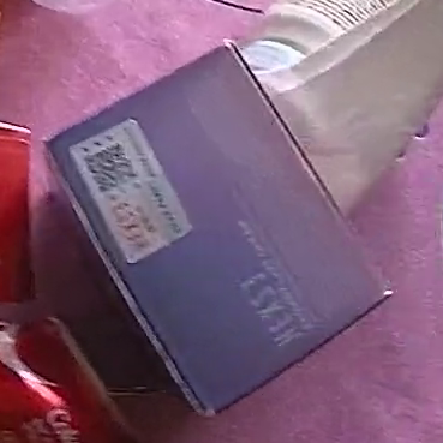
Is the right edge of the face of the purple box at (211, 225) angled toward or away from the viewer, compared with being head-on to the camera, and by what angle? Away from the viewer by 14°.
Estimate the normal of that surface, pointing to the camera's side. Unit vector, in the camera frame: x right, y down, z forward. (0.25, -0.15, -0.96)
